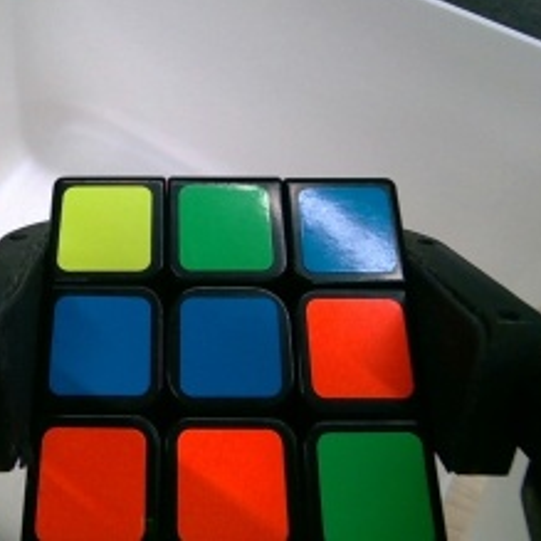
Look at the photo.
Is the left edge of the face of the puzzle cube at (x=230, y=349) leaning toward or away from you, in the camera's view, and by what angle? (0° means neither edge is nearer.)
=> 5° toward
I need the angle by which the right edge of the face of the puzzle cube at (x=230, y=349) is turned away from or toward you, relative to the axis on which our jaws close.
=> 1° toward
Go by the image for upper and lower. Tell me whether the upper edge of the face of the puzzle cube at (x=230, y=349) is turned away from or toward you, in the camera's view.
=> away
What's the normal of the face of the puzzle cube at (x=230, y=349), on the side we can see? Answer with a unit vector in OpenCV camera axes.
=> [0.16, -0.35, -0.92]
